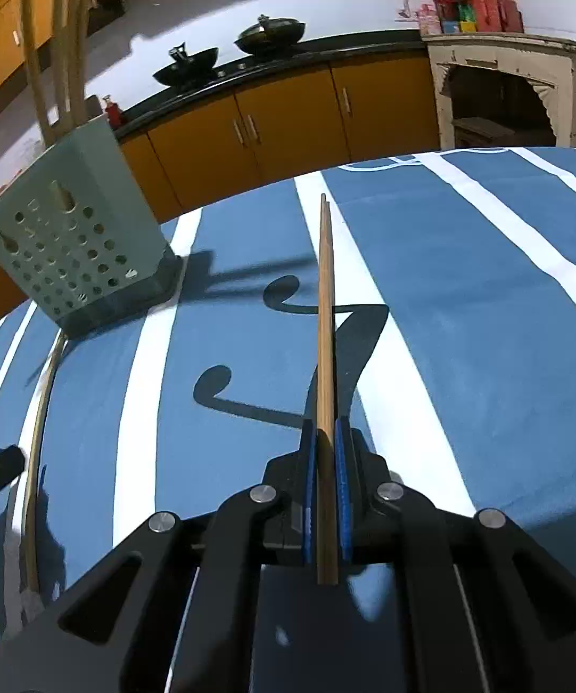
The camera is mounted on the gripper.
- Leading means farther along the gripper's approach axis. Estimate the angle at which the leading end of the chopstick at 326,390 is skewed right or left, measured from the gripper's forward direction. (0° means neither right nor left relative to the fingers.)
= 0°
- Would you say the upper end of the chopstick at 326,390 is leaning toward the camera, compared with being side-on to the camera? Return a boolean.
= False
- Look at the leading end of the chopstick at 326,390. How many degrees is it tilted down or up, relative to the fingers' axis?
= Up by 33°
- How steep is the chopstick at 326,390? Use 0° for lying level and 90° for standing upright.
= 3°
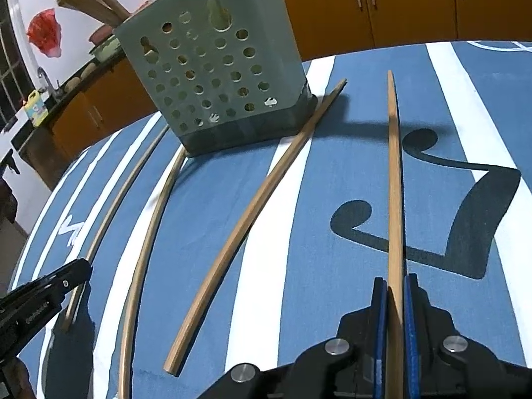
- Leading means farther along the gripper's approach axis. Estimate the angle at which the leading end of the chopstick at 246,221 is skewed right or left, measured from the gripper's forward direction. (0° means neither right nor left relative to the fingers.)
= Right by 18°
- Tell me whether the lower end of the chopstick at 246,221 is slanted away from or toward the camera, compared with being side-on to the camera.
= Toward
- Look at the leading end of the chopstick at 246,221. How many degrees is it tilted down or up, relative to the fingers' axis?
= Up by 37°
